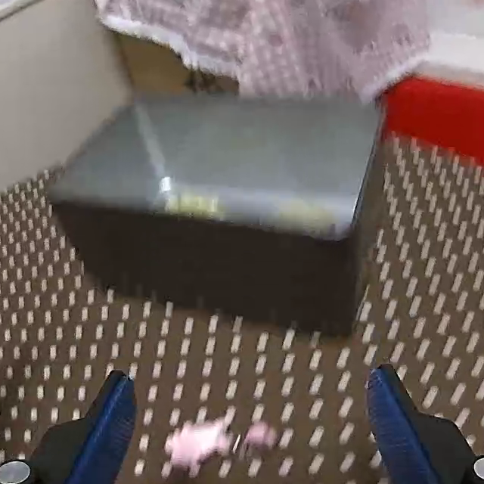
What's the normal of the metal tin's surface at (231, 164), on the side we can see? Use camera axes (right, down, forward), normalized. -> x=-0.16, y=-0.72, z=-0.67
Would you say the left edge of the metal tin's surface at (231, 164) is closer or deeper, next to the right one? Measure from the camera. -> Deeper.
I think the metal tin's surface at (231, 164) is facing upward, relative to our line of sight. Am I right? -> Yes.
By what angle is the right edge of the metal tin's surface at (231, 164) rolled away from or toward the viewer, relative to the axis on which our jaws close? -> 9° toward the viewer.
